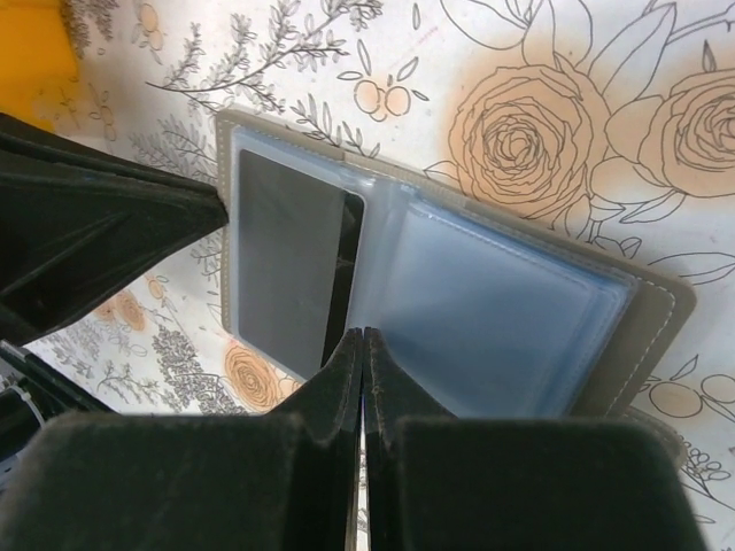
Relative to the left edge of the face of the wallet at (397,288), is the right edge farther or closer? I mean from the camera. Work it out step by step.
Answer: Normal (right, down, forward): (-0.58, 0.32, -0.75)
Result: closer
